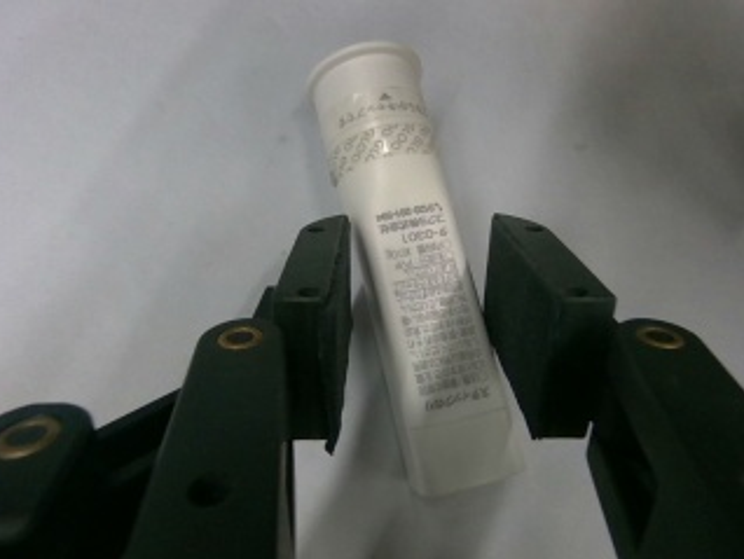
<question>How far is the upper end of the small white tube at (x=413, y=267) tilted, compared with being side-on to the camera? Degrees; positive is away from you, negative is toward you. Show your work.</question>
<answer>Ends: upper (x=360, y=43); lower (x=466, y=488)
Axis, lower to upper (right, down, forward): x=-0.21, y=-0.96, z=0.20
Result: 15</answer>
